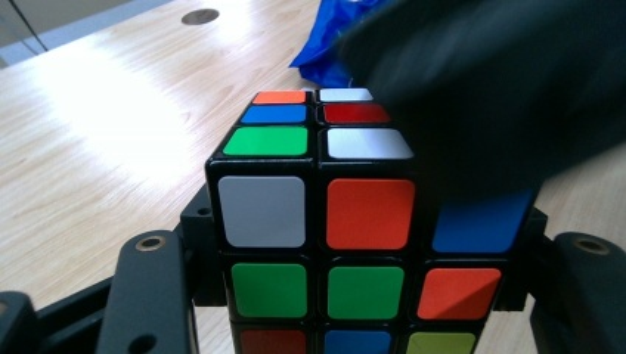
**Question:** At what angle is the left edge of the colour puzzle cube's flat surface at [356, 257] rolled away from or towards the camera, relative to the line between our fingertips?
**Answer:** 3 deg away

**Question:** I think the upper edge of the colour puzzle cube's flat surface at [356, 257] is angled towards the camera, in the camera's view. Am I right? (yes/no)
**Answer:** yes

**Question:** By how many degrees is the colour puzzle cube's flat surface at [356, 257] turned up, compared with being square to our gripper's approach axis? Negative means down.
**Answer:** -6

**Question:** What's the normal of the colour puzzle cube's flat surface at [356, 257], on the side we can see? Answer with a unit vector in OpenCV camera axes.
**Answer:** [-0.05, 0.41, -0.91]

